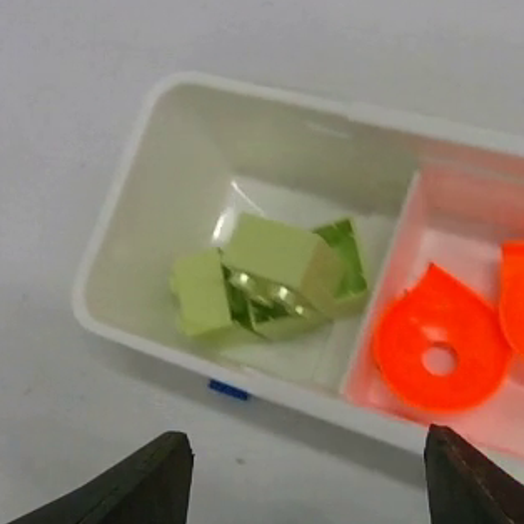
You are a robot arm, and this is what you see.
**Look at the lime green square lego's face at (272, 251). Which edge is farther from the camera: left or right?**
left

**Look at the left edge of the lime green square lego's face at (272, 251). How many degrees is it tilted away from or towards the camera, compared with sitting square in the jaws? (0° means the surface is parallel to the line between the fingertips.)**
away by 17°

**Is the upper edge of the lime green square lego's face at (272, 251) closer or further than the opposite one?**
further

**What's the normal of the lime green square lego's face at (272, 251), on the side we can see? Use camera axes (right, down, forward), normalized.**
(-0.39, -0.33, -0.86)

